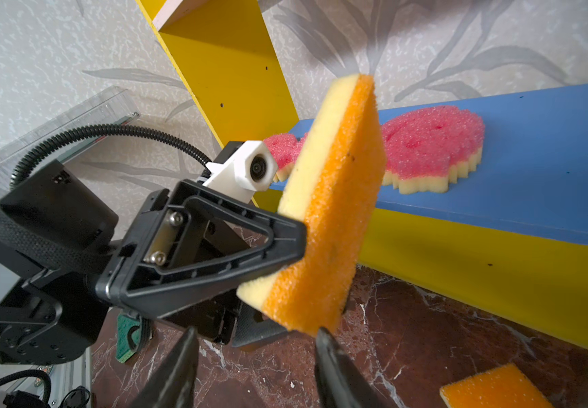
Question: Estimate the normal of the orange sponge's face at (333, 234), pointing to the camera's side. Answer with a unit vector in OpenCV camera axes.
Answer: x=0.82, y=0.14, z=-0.55

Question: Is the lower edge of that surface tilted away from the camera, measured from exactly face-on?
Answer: Yep.

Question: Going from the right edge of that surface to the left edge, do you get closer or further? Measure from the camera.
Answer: Closer.

